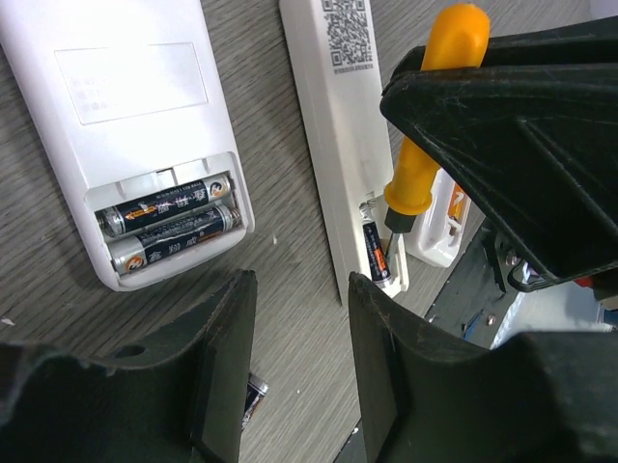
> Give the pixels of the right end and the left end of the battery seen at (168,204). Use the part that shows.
(230,183) and (100,227)
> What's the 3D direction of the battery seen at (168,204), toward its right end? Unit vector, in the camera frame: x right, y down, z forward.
(0.71, -0.36, 0.60)
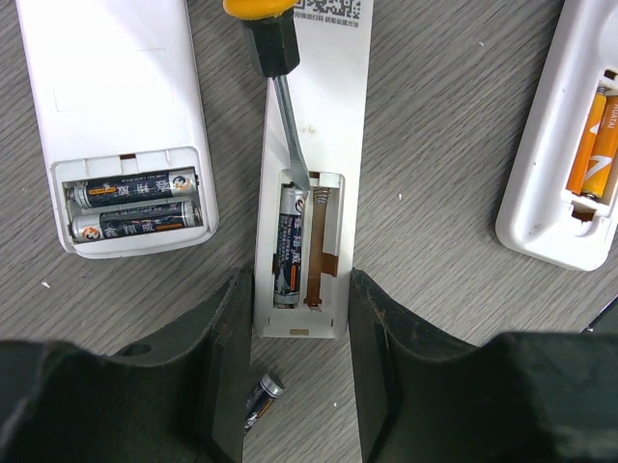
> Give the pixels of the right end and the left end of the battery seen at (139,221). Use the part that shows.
(200,211) and (70,231)
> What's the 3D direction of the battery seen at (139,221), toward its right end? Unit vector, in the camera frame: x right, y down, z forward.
(0.97, -0.16, 0.16)
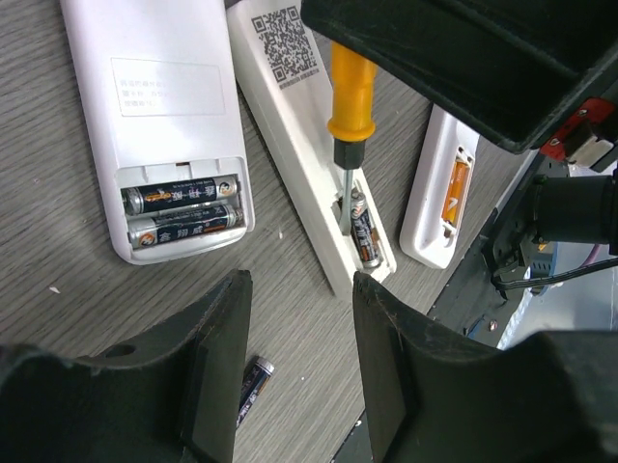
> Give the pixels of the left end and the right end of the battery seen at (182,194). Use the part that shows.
(123,203) and (237,184)
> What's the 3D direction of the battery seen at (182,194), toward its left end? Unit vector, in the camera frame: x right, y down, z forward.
(-0.73, 0.22, -0.65)
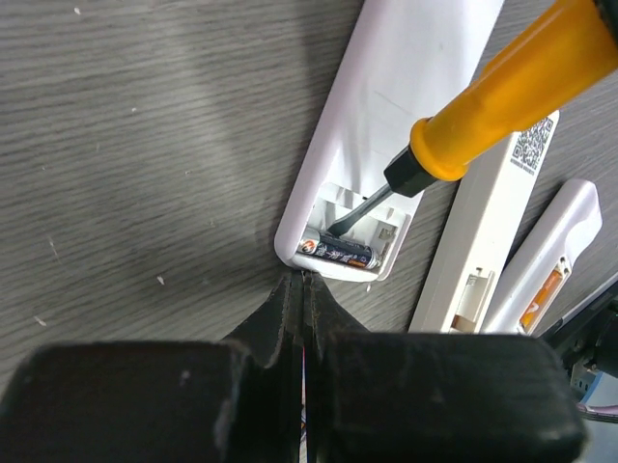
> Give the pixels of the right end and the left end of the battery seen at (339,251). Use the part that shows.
(380,262) and (299,240)
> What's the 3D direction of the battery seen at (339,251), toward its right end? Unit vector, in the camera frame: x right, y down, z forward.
(0.81, 0.23, 0.54)
